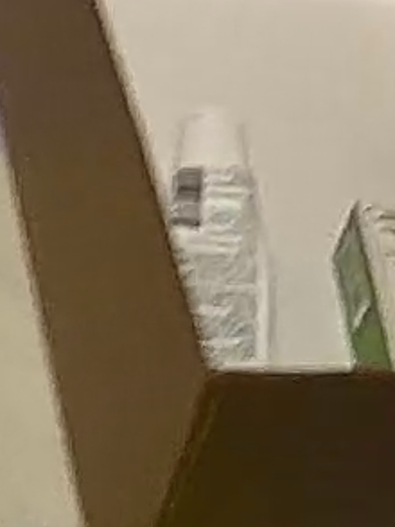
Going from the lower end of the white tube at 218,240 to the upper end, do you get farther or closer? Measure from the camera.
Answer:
farther
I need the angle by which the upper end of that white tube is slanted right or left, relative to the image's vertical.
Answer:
8 deg left
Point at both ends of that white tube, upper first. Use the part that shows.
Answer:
199,110 and 236,370
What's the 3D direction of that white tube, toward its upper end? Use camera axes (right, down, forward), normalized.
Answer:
(-0.11, -0.86, 0.50)
